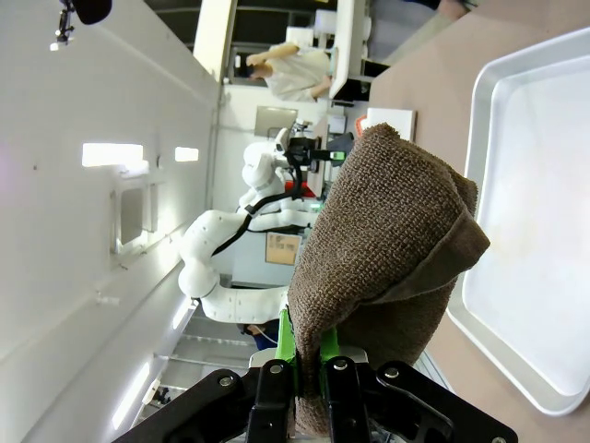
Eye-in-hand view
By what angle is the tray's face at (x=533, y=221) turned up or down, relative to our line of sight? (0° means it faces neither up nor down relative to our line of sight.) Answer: 8° up
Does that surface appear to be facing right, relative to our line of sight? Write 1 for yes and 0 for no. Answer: 0
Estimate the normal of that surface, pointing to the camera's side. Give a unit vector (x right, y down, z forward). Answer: [-0.99, -0.09, -0.07]
